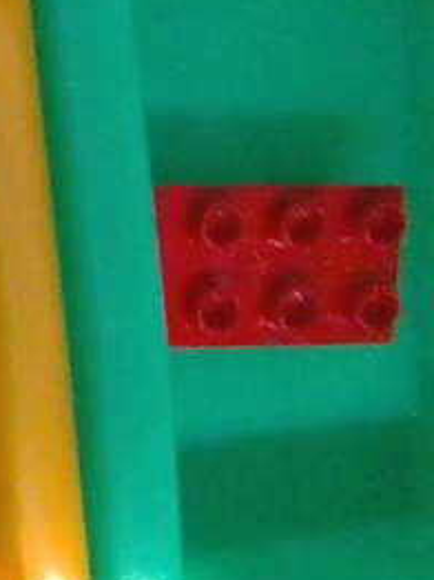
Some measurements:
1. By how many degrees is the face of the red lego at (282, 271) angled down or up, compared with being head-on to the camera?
5 degrees down
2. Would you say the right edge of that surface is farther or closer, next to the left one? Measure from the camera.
farther
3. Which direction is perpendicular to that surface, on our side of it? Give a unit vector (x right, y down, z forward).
[0.57, 0.08, -0.82]
